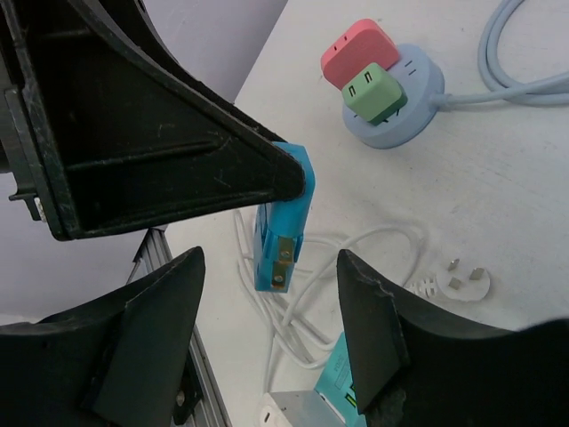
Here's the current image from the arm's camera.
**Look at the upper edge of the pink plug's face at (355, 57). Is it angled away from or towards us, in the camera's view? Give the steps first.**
Normal (right, down, forward): (0.08, 0.81, -0.58)
Result: towards us

